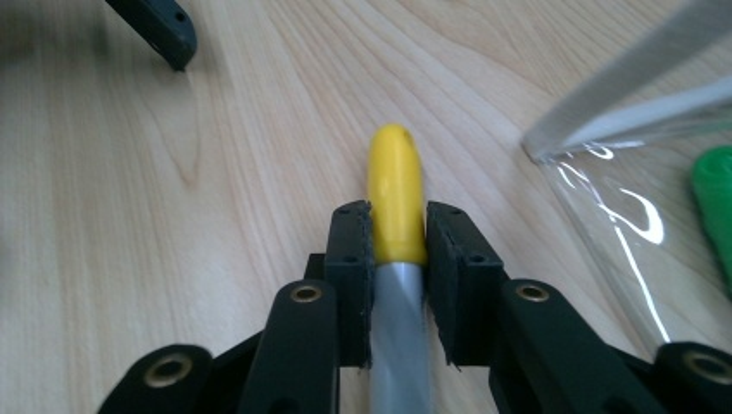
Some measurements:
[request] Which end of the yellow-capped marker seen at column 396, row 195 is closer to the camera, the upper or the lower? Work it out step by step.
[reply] Ends: upper column 393, row 124; lower column 398, row 265
Axis, lower to upper (right, down, forward): [0.00, -0.89, 0.46]
Result: the lower end
